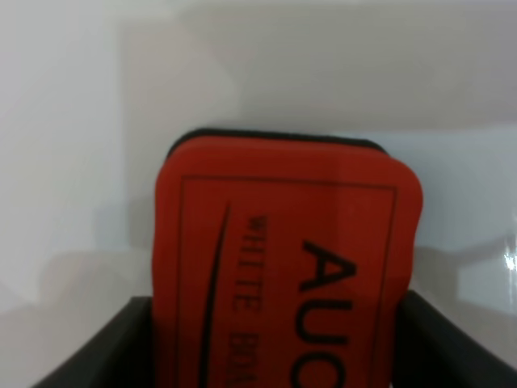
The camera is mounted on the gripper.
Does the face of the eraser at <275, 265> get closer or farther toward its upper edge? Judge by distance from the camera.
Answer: Closer.
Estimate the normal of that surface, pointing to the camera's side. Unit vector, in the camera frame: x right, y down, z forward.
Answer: x=0.05, y=0.18, z=-0.98
